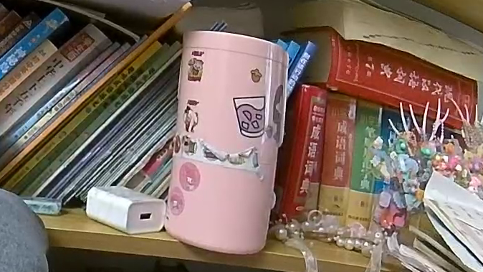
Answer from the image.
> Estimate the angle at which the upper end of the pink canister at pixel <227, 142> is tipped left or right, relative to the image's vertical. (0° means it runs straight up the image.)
right by 7°
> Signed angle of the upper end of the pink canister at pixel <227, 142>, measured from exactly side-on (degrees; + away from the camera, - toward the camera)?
-1
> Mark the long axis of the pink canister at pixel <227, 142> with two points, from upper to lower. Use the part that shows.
<237, 33> and <211, 251>
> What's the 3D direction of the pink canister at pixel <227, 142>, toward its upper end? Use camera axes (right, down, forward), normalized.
[0.16, -0.99, -0.01]
